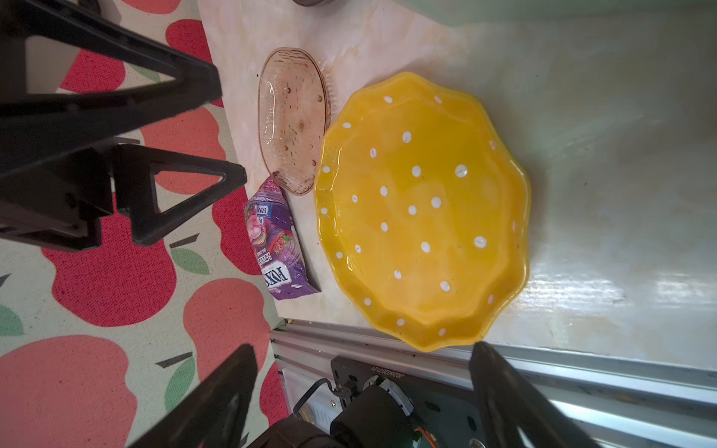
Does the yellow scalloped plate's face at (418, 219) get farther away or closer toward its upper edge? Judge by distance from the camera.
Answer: Closer.
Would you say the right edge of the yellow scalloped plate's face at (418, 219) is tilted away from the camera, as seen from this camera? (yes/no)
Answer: No.
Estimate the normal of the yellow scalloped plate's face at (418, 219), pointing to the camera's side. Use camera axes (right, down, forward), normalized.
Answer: x=-0.71, y=0.20, z=-0.67
